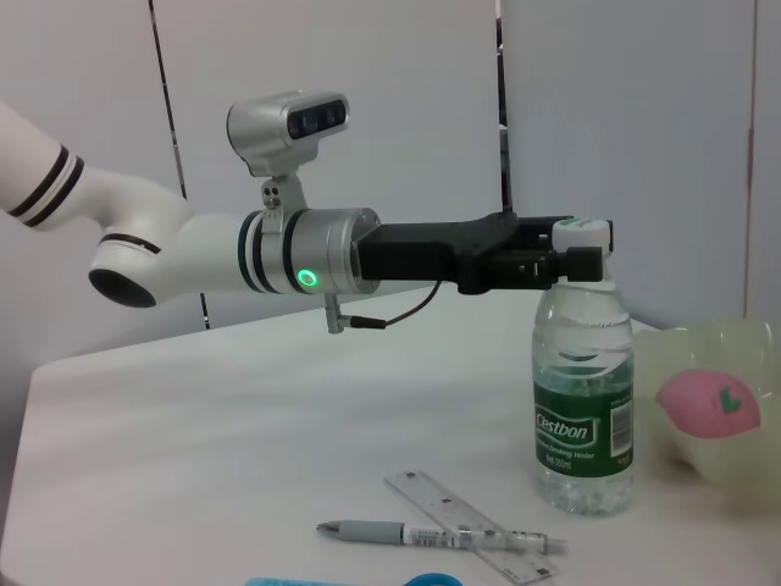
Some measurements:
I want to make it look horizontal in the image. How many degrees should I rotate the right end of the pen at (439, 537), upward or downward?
turn it up by 4°
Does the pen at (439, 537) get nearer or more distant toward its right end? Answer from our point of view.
nearer
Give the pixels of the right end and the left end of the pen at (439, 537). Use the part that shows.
(565, 545) and (317, 529)
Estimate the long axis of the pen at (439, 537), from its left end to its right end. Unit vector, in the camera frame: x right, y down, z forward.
x=0.97, y=-0.01, z=-0.24
